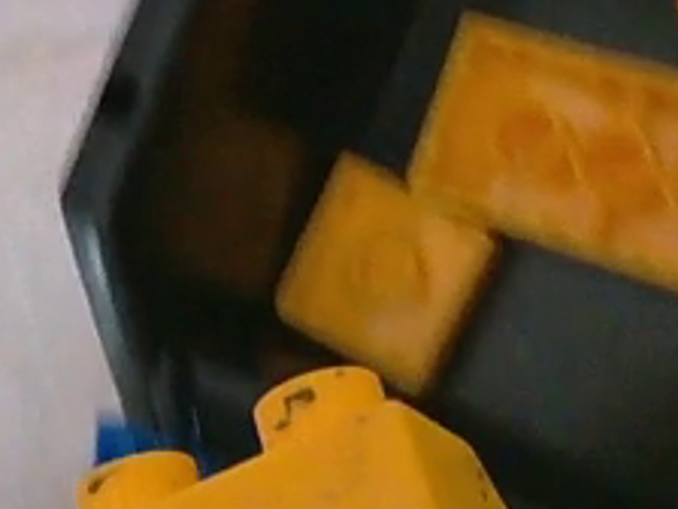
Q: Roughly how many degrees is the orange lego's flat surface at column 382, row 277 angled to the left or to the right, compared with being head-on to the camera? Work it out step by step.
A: Normal (right, down, forward): x=-0.30, y=-0.07, z=-0.95
Result: left by 15 degrees
